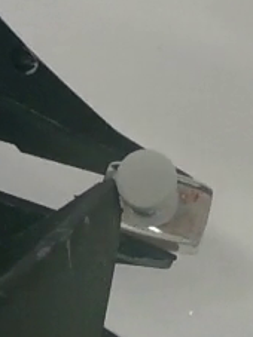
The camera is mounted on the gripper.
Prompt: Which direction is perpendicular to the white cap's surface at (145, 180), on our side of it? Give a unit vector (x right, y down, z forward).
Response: [-0.14, -0.21, -0.97]

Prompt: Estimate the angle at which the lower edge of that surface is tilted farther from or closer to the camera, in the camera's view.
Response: 11° closer

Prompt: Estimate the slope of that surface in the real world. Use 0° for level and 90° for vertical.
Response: 8°

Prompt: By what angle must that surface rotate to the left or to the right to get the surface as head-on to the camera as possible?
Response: turn it 6° right

